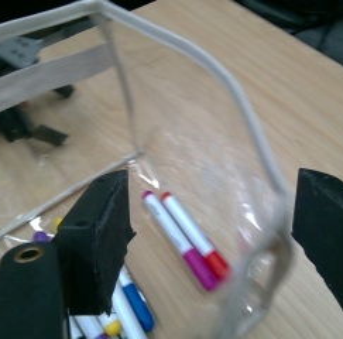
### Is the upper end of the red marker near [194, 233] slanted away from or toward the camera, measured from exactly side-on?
Away from the camera.

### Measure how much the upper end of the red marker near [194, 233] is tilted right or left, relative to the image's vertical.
37° left.

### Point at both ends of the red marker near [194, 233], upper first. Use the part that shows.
[163, 193] and [227, 276]

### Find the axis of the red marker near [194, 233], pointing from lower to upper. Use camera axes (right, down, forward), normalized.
(-0.55, -0.67, 0.51)

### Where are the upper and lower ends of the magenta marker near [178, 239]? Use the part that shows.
[144, 192] and [214, 288]

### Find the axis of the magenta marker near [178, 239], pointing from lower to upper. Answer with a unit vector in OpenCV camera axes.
(-0.55, -0.66, 0.52)

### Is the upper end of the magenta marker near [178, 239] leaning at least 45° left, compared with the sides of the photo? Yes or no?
No.

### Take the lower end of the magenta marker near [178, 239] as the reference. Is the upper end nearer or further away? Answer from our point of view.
Further away.

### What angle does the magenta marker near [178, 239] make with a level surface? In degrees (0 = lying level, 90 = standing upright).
2°.

